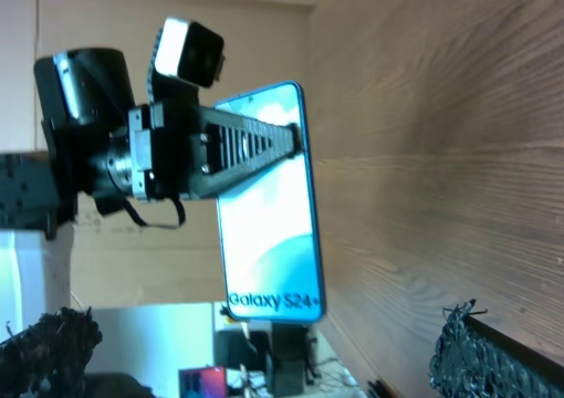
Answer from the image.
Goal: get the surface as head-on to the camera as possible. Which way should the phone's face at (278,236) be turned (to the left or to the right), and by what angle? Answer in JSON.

{"turn": "right", "degrees": 29}

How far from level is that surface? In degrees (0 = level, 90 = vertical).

49 degrees

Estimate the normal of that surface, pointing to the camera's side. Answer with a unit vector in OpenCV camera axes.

(-0.47, 0.01, -0.88)

